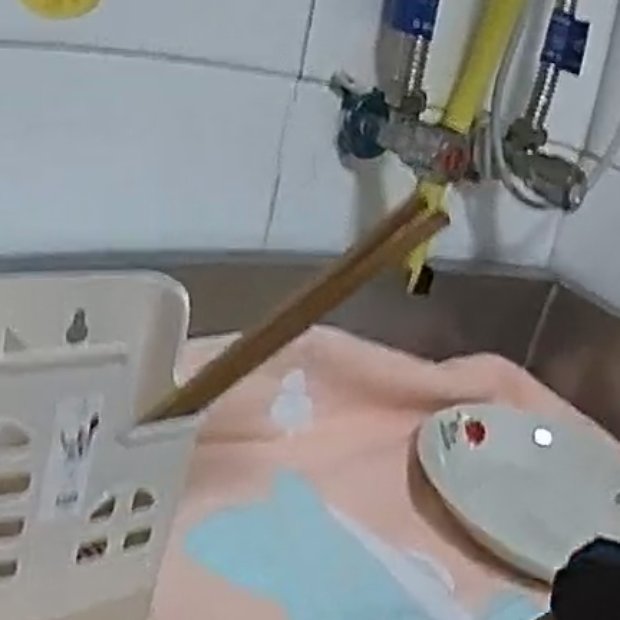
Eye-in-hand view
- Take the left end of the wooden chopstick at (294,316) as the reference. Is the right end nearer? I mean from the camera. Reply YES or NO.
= YES
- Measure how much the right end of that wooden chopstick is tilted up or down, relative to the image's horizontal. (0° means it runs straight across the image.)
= 38° up
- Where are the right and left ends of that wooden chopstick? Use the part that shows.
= (438,204) and (149,431)
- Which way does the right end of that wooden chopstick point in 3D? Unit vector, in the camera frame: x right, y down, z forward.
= (0.78, -0.61, -0.13)
